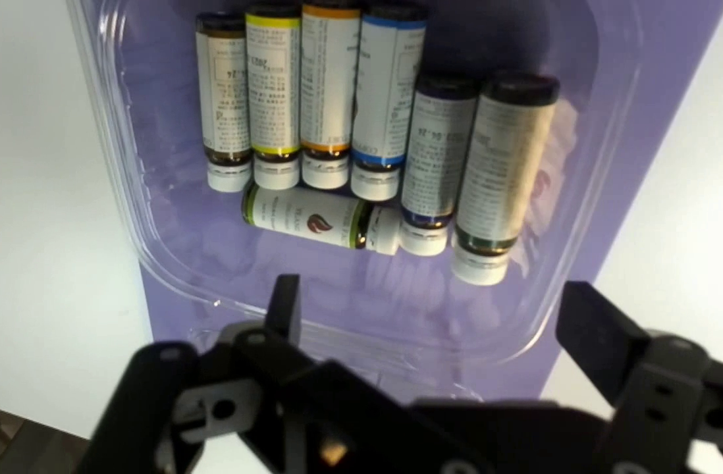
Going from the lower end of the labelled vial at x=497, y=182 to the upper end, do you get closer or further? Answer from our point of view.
Closer
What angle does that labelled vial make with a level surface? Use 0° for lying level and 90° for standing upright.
1 deg
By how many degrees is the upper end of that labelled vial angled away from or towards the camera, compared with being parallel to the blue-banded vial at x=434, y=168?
1 deg towards the camera
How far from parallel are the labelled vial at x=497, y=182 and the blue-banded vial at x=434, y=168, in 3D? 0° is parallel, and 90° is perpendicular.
2 deg
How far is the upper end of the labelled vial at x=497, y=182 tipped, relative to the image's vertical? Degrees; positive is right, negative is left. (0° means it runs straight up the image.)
14
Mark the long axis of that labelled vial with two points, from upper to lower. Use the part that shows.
x=524, y=72 and x=471, y=283
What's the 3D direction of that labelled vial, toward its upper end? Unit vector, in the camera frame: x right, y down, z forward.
[0.07, -0.83, -0.55]
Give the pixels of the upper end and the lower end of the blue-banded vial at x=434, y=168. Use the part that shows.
x=447, y=74 and x=422, y=255
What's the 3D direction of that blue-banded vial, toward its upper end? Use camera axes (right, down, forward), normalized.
[0.05, -0.85, -0.53]
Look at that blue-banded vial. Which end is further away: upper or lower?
The lower end
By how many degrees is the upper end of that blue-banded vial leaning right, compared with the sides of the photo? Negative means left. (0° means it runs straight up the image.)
8
